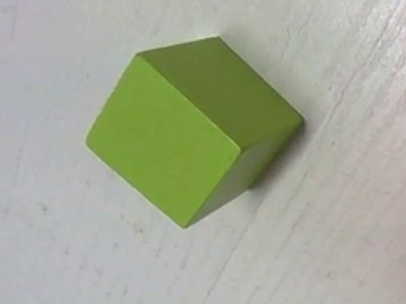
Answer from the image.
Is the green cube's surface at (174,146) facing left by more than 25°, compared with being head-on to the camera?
Yes

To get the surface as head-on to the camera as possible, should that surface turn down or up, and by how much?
Turn it 20° up

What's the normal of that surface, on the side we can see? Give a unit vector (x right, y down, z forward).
(-0.54, 0.28, -0.79)

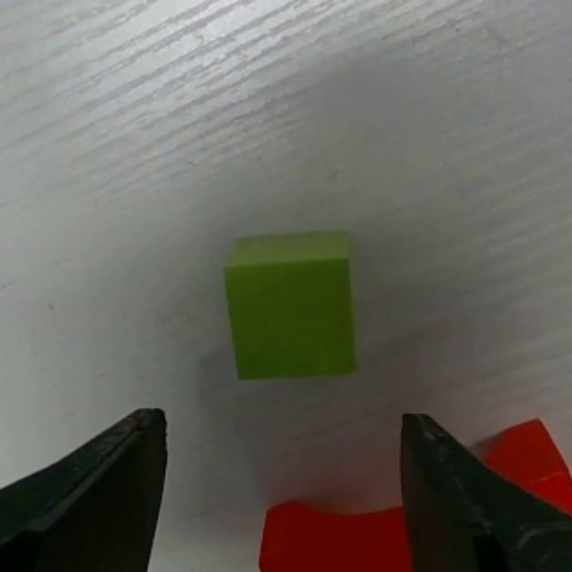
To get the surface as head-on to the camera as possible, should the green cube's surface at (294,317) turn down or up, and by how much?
Turn it 20° up

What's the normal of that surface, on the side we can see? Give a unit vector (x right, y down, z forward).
(-0.07, 0.30, -0.95)

